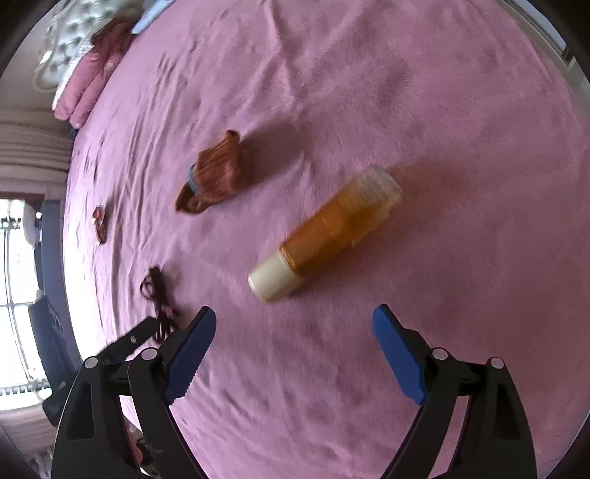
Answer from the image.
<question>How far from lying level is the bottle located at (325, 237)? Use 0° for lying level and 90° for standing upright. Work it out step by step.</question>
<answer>Ends: right (393, 178); left (255, 295)
Axis, left to right (right, down, forward): (0.71, -0.63, -0.30)
Up: (-0.42, -0.01, -0.91)
Result: 1 deg</answer>
